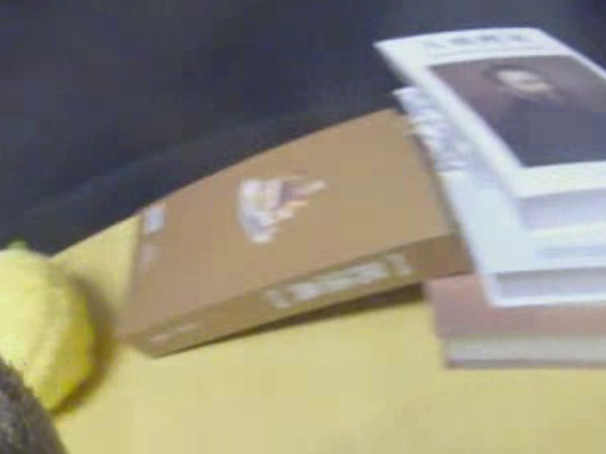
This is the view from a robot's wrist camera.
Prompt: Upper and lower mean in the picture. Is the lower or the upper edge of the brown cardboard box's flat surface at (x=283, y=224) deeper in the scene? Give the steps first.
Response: Normal (right, down, forward): (-0.51, -0.65, -0.57)
Result: Upper

